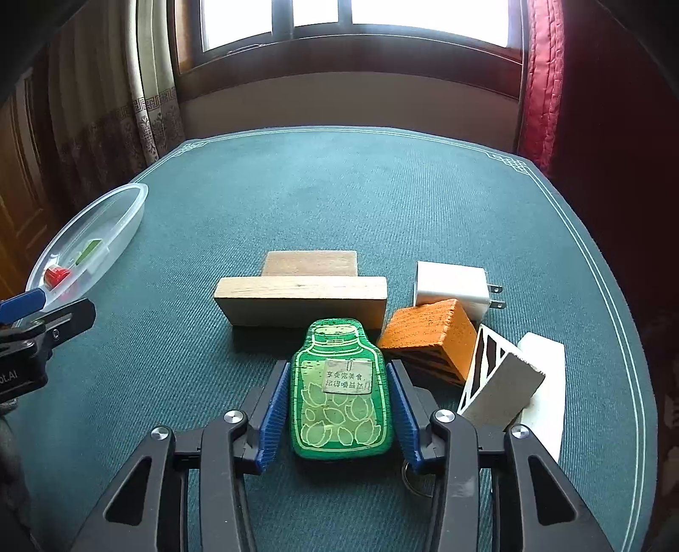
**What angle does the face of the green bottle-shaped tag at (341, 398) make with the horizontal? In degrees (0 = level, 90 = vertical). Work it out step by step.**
Normal (right, down, forward): [-0.03, -0.65, -0.76]
Up: [-0.03, -0.69, -0.73]
Result: 3 deg

